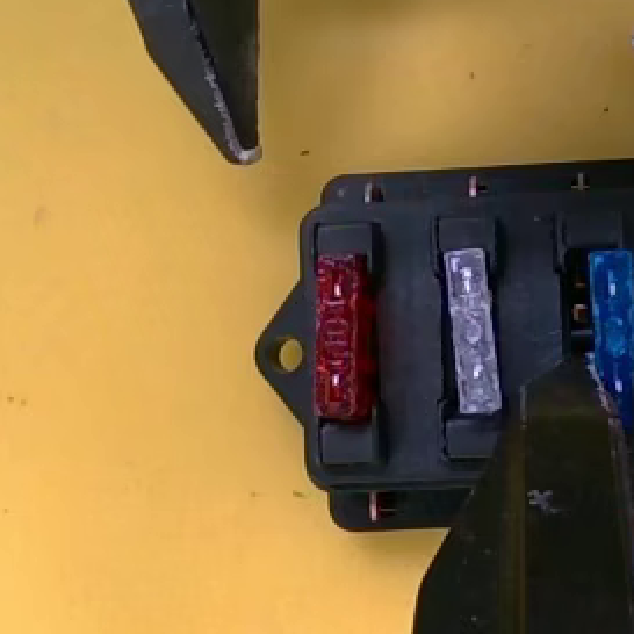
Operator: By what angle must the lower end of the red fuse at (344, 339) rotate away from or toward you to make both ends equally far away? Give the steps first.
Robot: Ends: lower (344, 424); upper (344, 254)
Axis, upper to lower (right, down, forward): (0.00, 0.99, -0.14)
Result: turn it 7° away from me
